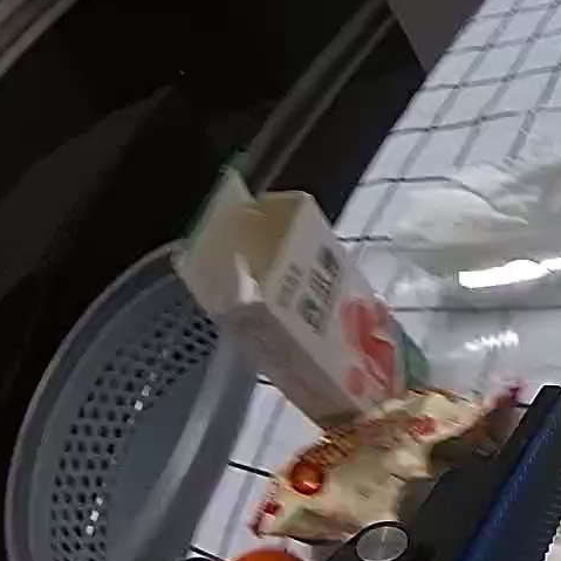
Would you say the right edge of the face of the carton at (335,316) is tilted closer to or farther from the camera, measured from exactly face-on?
farther from the camera

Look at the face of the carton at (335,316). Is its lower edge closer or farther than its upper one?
closer

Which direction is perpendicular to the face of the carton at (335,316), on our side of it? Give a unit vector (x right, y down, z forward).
[0.72, -0.17, -0.68]

